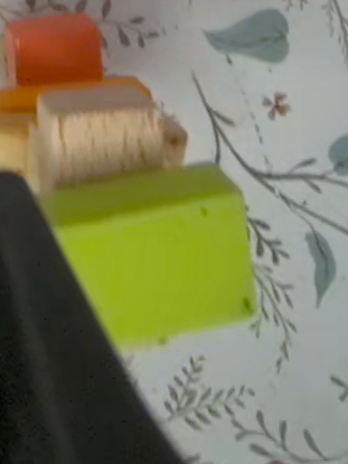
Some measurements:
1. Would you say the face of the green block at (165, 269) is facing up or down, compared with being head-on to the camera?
down
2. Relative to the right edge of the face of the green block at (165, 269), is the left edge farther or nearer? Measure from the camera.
nearer
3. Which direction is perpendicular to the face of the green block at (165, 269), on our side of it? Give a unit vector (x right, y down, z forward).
[0.46, 0.45, -0.77]
